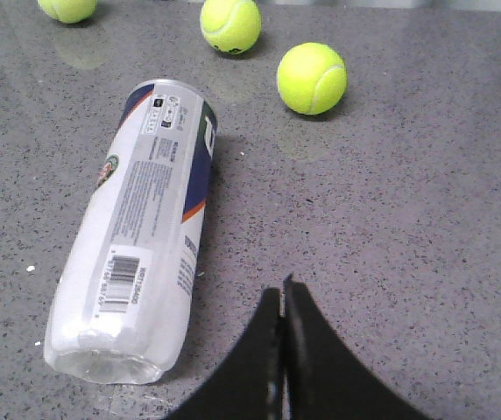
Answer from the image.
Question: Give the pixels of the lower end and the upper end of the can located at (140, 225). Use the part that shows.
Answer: (100, 383) and (175, 80)

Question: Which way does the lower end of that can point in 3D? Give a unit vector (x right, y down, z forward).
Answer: (-0.05, 0.80, -0.59)

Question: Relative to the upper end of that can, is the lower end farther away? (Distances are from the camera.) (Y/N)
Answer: N

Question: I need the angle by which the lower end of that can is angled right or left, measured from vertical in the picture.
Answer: left by 14°

